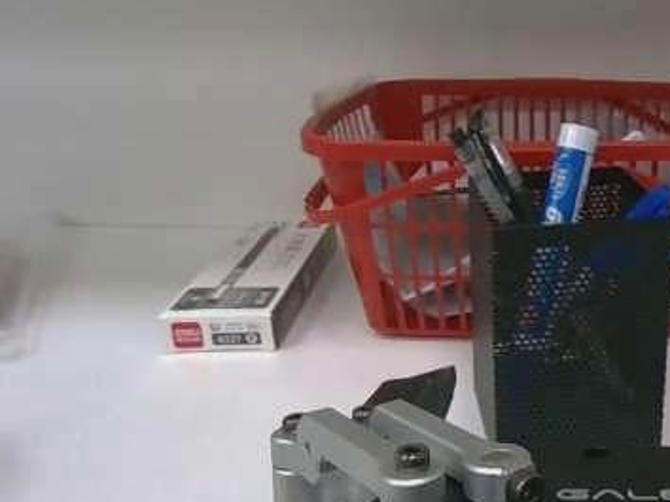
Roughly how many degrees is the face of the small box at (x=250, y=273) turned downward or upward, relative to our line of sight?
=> 67° up
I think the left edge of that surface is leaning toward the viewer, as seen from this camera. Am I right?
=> no
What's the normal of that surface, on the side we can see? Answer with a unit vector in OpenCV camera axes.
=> [-0.09, -0.92, -0.38]
